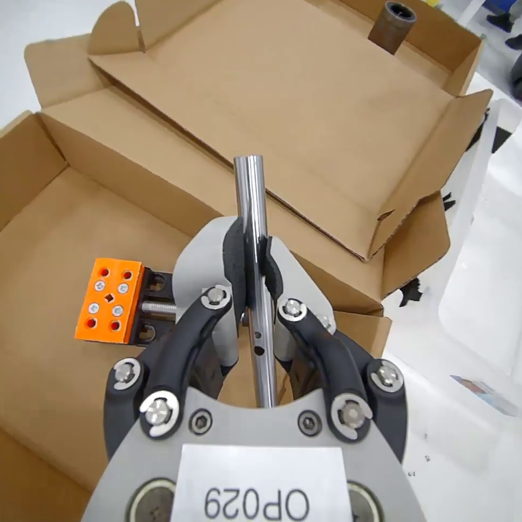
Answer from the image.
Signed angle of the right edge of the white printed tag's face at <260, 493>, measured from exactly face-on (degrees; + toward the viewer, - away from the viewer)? 0
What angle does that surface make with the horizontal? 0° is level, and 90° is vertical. 33°
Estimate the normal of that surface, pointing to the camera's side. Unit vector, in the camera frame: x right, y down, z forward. [-0.01, -0.74, -0.67]
